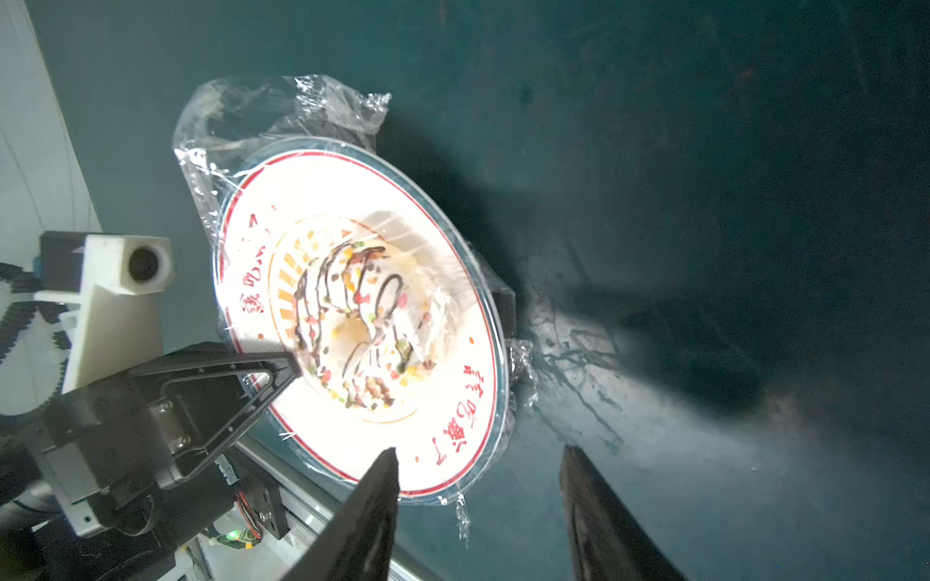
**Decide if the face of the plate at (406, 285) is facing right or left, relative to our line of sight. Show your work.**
Normal (right, down, forward): (-0.47, 0.29, -0.83)
Result: Left

